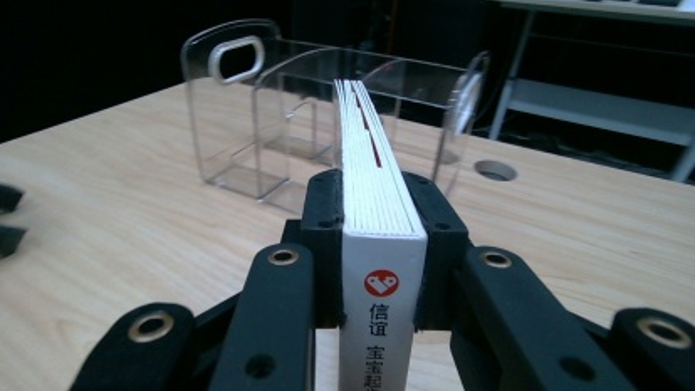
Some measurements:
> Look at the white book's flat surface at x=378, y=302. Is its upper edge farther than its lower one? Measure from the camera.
no
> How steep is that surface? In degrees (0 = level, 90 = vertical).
81 degrees
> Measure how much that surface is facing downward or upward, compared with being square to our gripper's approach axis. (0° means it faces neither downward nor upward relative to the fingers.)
down by 6 degrees
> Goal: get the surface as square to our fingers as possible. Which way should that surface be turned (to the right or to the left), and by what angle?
0 degrees
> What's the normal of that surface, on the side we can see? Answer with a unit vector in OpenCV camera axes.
x=0.02, y=0.42, z=-0.90
